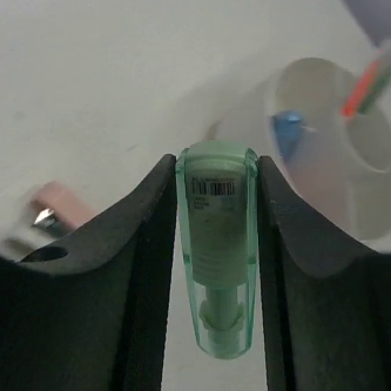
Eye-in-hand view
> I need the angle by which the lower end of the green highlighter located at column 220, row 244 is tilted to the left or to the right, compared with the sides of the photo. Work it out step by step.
Ends: lower column 223, row 359; upper column 218, row 141
Result: 1 degree to the right.
